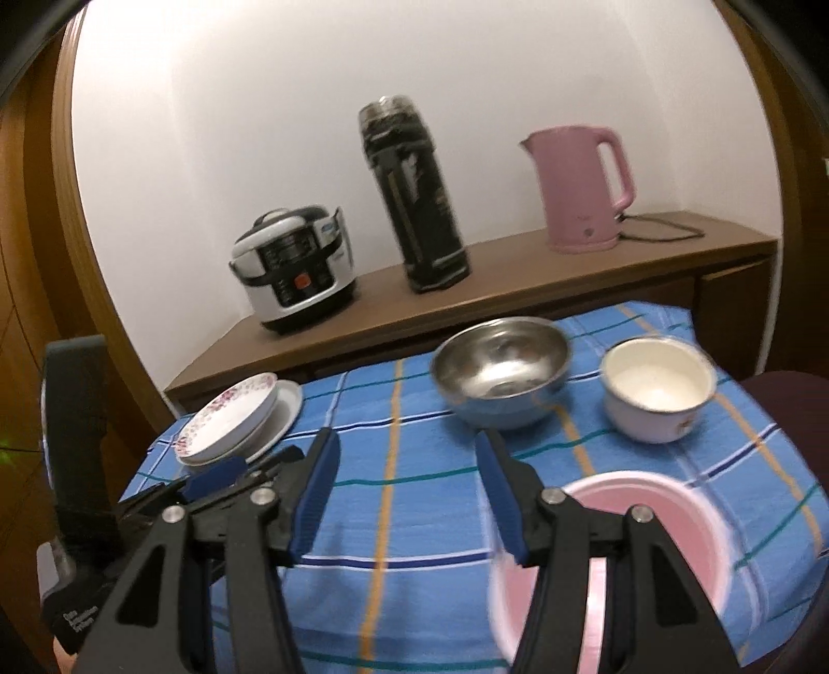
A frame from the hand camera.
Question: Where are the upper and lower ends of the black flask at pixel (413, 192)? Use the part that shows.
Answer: (381, 97) and (441, 289)

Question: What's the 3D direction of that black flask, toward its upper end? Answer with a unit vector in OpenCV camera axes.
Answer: [-0.27, -0.88, -0.39]

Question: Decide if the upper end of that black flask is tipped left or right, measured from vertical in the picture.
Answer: Left

